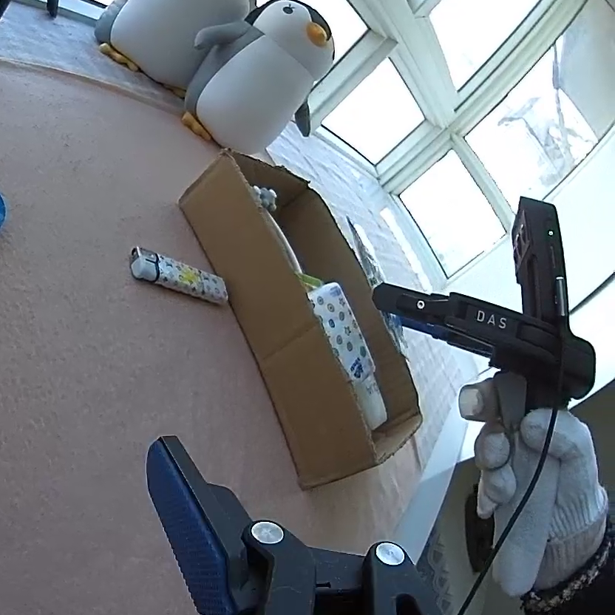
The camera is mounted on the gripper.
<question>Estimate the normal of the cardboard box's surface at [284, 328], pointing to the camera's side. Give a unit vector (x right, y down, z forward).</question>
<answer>[-0.47, 0.06, -0.88]</answer>
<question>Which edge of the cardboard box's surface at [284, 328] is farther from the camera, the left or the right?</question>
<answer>The left edge</answer>
